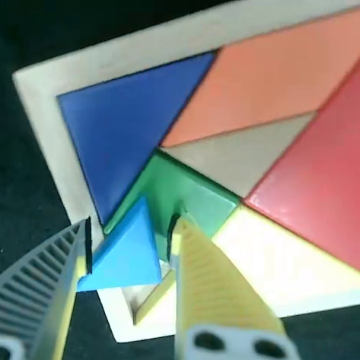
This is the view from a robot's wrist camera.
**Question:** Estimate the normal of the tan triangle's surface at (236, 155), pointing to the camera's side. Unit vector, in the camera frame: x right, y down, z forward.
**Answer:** [0.15, 0.44, -0.88]

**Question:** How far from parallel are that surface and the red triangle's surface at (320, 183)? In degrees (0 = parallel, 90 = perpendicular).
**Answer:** 1°.

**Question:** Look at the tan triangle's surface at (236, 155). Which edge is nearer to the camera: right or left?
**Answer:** Left.

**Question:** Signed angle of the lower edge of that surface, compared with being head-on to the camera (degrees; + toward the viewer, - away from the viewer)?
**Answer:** -24

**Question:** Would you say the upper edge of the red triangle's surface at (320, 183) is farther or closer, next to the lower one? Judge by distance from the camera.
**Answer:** Closer.

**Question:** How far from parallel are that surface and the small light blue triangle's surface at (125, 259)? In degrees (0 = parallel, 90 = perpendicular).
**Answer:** 1°.

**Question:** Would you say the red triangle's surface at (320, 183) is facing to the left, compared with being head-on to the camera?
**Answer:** Nope.

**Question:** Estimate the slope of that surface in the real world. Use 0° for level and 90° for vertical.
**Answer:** 2°.

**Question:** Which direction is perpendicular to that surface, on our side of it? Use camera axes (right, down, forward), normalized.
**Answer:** [0.17, 0.43, -0.89]

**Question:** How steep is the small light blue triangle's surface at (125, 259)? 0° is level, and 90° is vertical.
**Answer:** 2°.

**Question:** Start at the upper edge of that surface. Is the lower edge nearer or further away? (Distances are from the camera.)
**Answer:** Further away.

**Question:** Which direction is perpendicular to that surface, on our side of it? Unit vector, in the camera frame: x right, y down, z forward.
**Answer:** [0.16, 0.45, -0.88]

